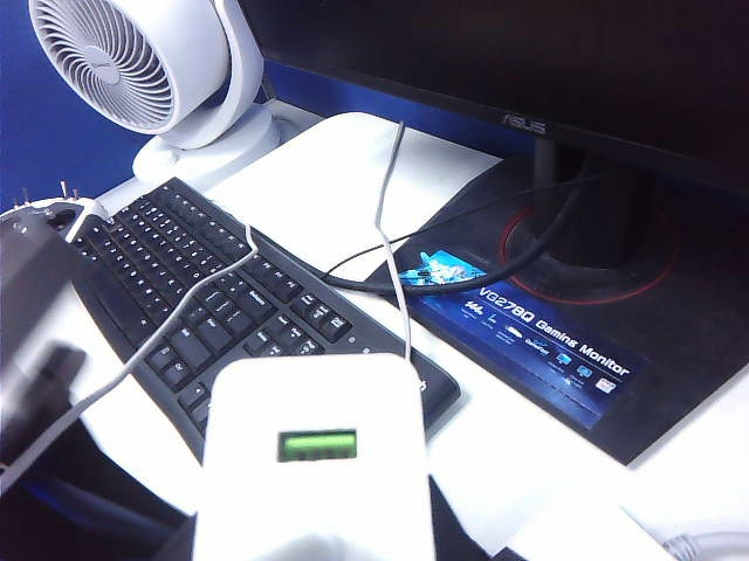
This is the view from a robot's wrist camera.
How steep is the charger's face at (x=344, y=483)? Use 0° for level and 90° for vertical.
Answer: 21°
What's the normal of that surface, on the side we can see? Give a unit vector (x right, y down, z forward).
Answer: [-0.01, -0.45, -0.89]
